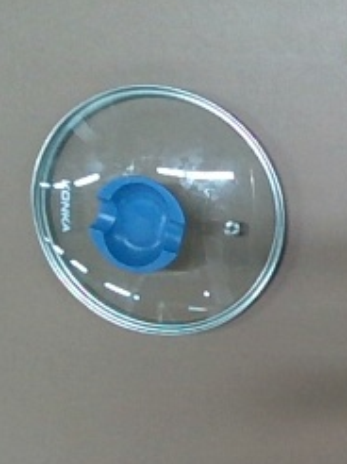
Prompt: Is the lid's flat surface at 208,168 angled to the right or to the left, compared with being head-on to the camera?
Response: to the left

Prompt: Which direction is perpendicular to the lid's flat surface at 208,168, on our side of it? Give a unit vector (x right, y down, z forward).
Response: x=-0.28, y=0.19, z=-0.94

